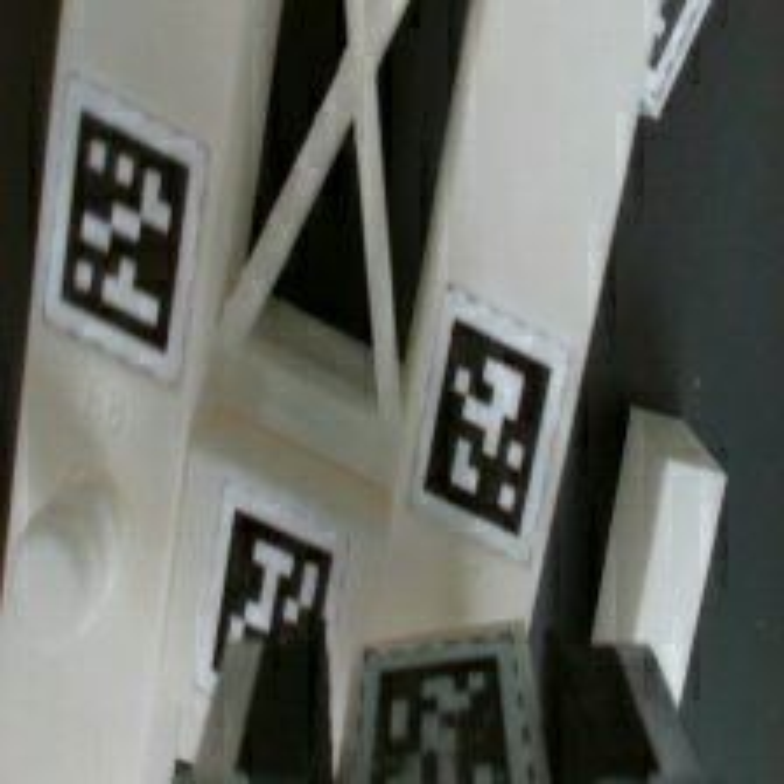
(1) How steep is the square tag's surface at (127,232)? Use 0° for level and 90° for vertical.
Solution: 5°.
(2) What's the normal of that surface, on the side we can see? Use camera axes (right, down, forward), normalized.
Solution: x=0.00, y=0.22, z=-0.98
